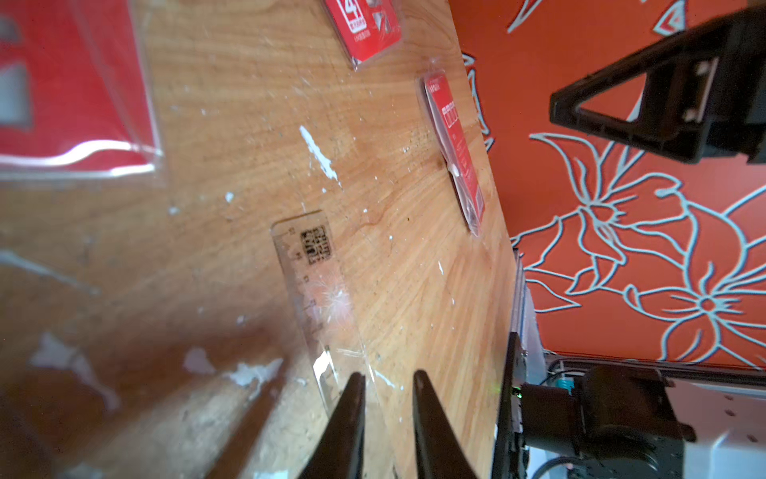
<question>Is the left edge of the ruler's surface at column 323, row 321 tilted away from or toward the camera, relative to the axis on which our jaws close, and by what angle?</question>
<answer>55° toward the camera.</answer>
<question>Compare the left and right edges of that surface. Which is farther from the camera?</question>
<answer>The right edge.</answer>
